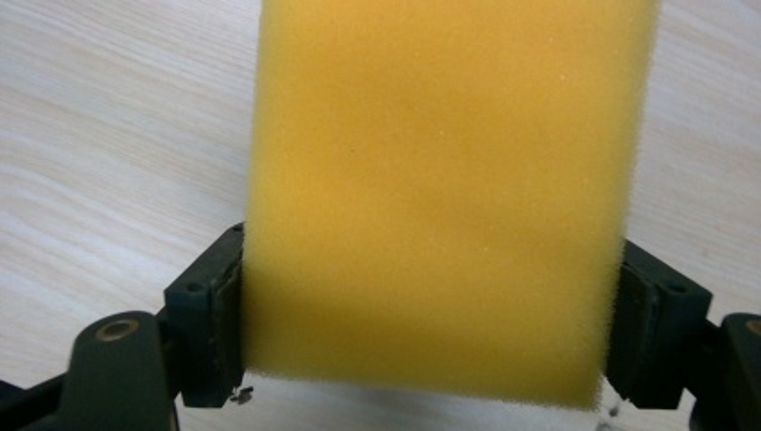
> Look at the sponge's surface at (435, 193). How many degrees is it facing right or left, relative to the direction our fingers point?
3 deg left
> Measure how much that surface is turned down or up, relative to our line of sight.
3 deg down
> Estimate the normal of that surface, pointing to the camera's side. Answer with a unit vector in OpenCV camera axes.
[-0.05, 0.11, -0.99]
